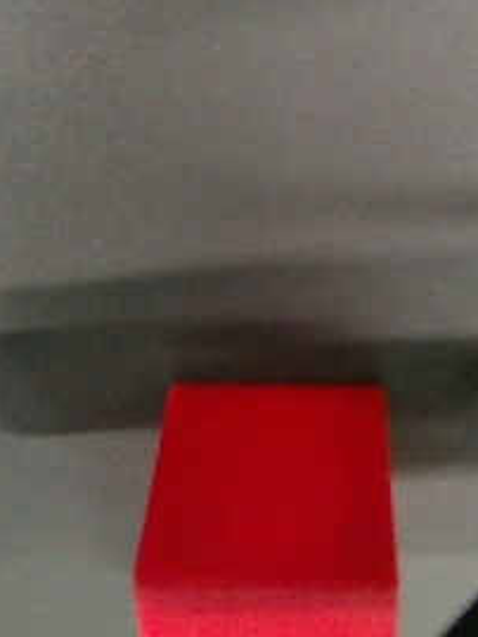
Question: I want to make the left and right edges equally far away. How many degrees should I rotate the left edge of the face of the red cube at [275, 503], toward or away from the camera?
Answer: Turn it toward the camera by 2 degrees

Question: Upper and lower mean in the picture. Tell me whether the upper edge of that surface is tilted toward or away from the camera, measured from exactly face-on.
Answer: Away

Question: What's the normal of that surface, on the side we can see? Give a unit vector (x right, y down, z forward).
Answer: x=-0.06, y=-0.72, z=-0.69

